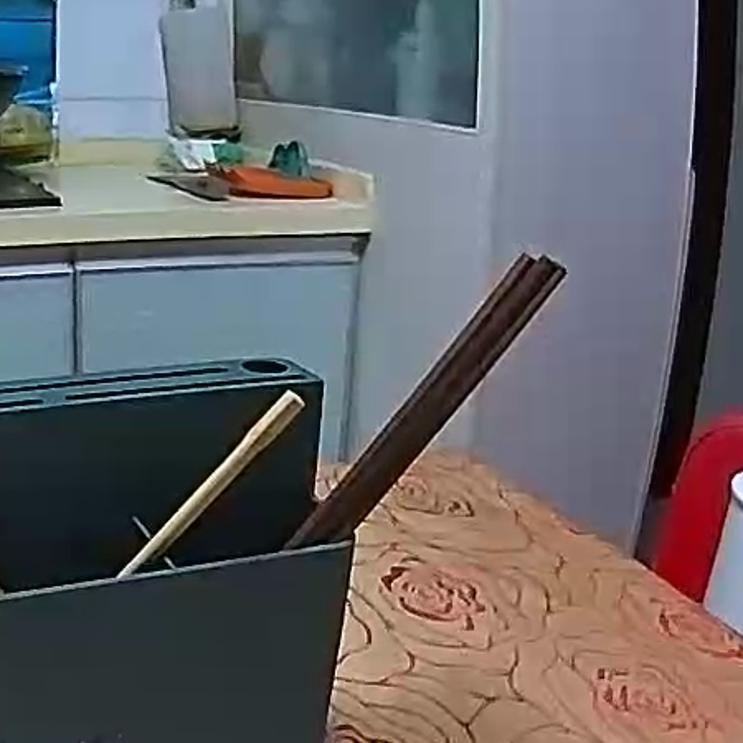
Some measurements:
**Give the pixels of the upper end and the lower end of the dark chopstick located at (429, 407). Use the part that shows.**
(551, 256) and (302, 555)

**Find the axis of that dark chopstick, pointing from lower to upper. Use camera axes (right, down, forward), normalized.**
x=0.64, y=-0.77, z=-0.04

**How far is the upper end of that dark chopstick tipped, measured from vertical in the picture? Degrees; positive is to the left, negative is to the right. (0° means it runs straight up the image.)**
-40

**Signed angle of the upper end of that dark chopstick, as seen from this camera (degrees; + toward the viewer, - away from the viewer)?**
2

